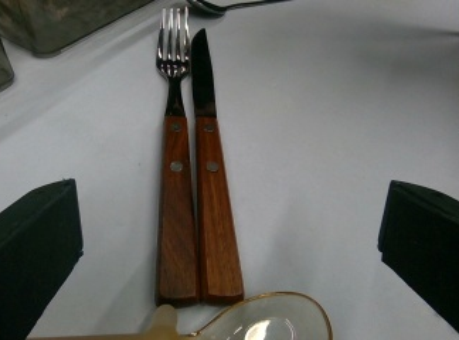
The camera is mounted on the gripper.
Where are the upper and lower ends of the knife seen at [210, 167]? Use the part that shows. [198, 30] and [223, 304]
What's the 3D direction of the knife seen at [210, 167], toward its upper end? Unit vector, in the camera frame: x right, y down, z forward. (-0.11, -0.76, 0.65)
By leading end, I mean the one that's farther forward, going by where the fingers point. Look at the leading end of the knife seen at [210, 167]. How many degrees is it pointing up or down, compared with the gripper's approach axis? up by 32 degrees
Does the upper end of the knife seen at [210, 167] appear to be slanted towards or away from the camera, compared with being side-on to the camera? away
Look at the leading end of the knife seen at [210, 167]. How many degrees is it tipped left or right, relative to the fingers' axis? left by 3 degrees
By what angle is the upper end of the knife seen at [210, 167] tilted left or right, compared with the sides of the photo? left by 5 degrees
